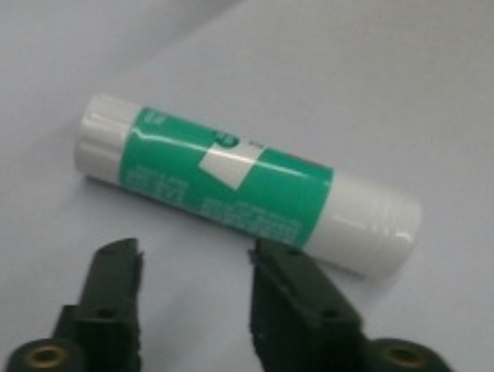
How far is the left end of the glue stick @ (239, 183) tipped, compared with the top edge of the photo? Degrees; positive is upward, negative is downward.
20

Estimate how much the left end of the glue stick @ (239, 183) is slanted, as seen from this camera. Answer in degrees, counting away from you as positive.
-2

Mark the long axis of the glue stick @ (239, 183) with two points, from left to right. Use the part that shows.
(79, 125) and (413, 247)

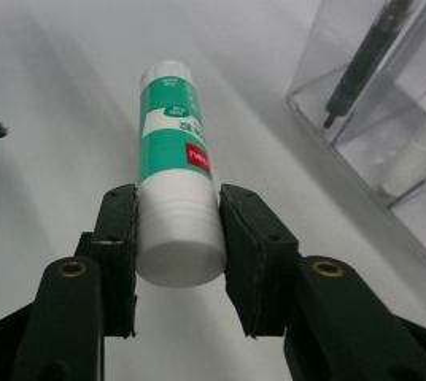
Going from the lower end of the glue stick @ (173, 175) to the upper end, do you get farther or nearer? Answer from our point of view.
farther

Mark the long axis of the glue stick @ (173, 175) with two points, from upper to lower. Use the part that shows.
(163, 61) and (183, 287)

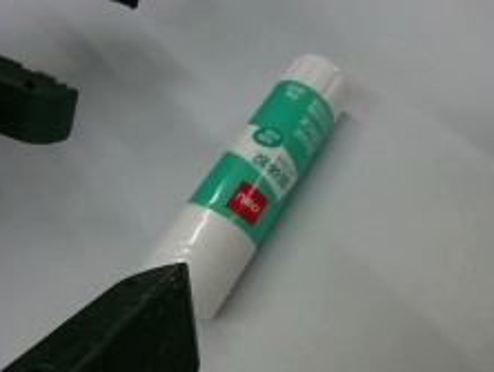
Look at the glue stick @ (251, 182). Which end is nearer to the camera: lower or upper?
lower

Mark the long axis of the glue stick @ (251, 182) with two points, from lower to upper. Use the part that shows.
(170, 302) and (332, 64)

